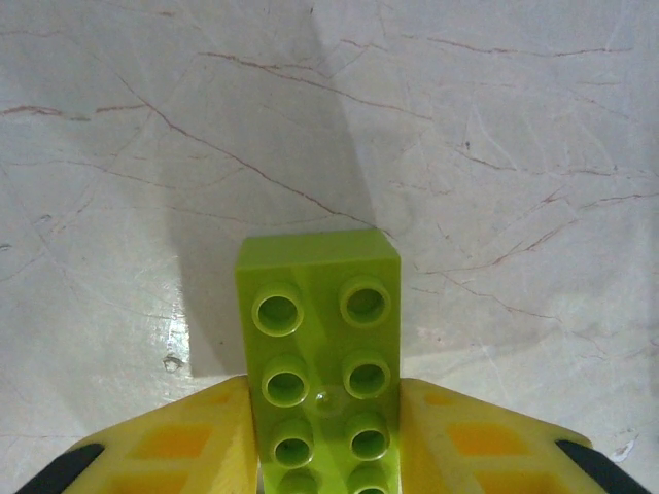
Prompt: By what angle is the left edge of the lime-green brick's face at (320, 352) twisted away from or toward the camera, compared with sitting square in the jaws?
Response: 4 deg toward

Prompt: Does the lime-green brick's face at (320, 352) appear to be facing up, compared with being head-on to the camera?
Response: nope

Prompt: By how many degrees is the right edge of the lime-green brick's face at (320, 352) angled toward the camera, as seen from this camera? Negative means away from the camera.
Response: -4

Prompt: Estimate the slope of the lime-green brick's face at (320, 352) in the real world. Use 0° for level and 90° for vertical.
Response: 3 deg

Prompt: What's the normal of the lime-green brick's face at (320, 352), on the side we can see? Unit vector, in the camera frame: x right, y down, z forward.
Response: [0.09, 0.27, -0.96]

